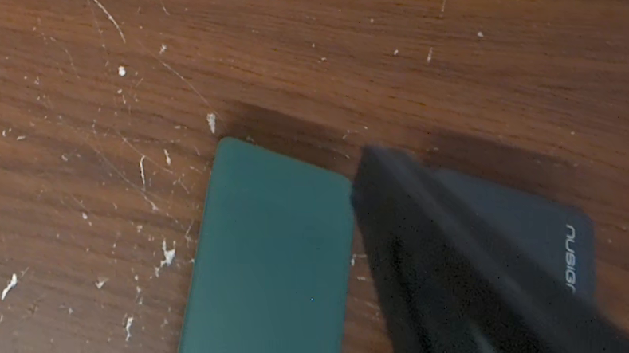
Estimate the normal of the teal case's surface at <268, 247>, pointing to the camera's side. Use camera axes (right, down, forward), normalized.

(0.21, 0.07, -0.98)

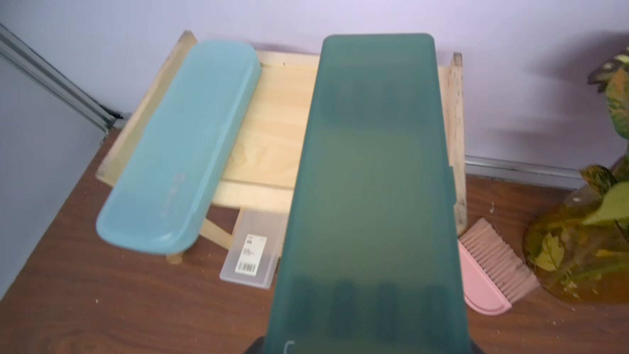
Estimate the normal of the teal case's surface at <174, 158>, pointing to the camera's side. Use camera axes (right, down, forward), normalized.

(-0.18, -0.52, -0.83)

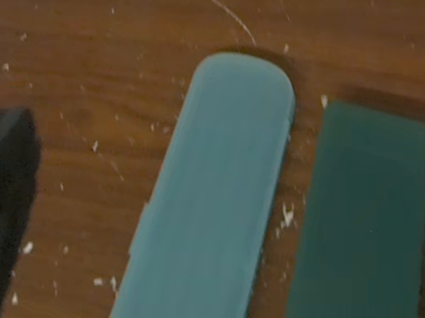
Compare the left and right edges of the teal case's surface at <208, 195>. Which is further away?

The left edge

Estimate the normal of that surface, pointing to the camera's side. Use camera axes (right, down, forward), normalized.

(-0.24, -0.26, -0.94)

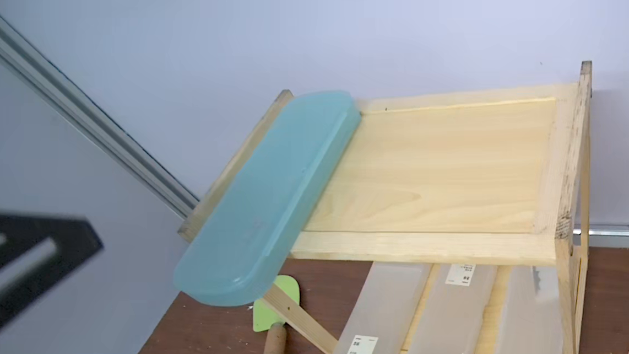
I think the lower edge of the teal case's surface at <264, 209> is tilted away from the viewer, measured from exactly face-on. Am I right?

No

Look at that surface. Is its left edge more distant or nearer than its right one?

More distant

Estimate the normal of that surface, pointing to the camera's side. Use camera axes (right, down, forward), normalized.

(-0.49, -0.74, -0.47)

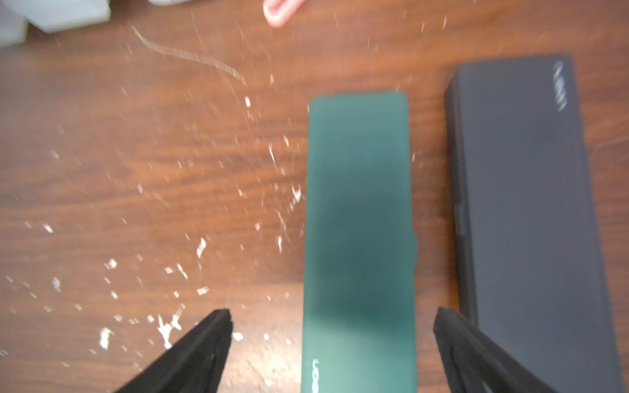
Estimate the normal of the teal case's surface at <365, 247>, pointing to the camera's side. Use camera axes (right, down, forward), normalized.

(-0.18, -0.18, -0.97)

